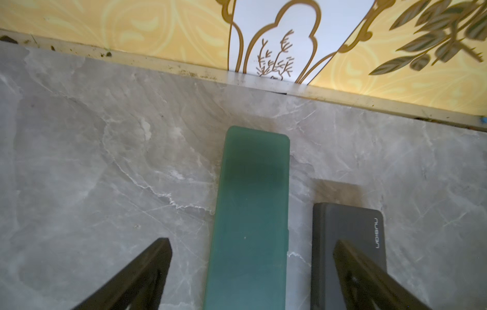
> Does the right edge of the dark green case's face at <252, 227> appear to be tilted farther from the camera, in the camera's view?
yes
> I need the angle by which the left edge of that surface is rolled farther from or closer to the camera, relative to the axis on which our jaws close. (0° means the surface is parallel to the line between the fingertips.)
closer to the camera by 10°
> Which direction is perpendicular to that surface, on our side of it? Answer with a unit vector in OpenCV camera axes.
(0.13, -0.21, -0.97)
